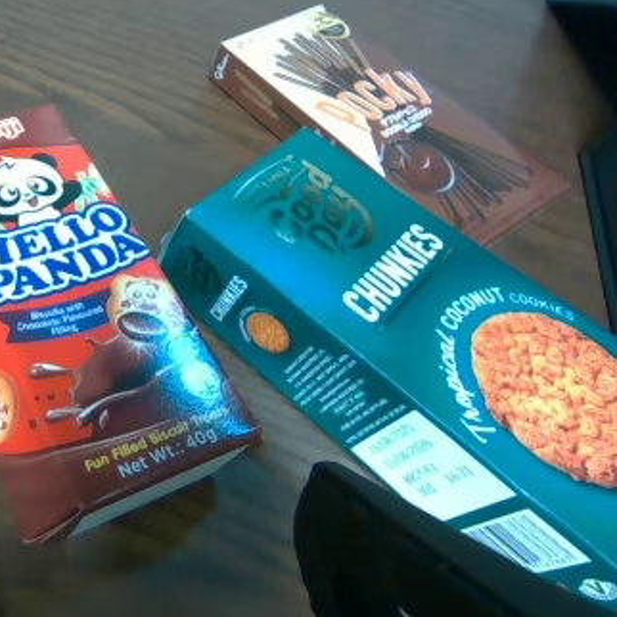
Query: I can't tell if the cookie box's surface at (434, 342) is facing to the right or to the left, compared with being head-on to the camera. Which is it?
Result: Right
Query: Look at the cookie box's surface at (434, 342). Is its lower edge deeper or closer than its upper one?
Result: Closer
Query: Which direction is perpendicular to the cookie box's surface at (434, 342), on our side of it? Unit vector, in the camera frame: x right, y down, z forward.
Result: [0.44, -0.52, -0.73]
